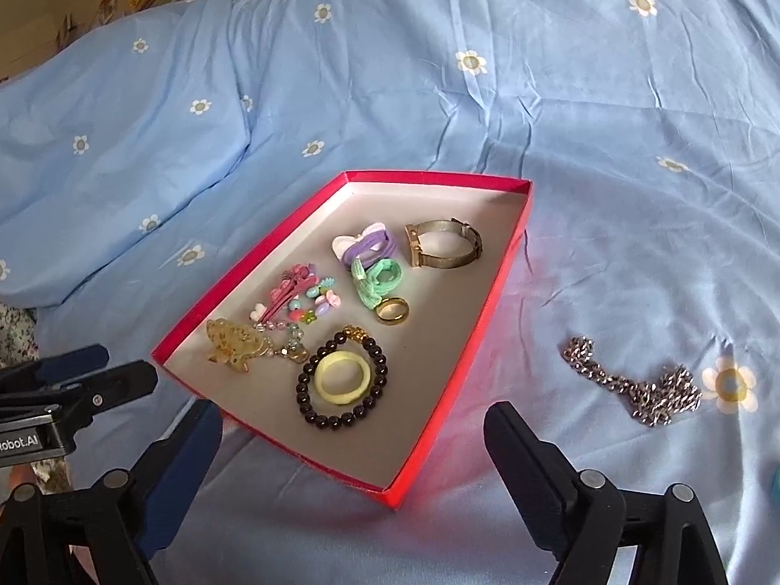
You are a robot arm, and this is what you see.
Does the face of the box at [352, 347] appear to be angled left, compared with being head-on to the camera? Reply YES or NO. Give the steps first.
Normal (right, down, forward): x=-0.20, y=-0.74, z=-0.64
Result: YES
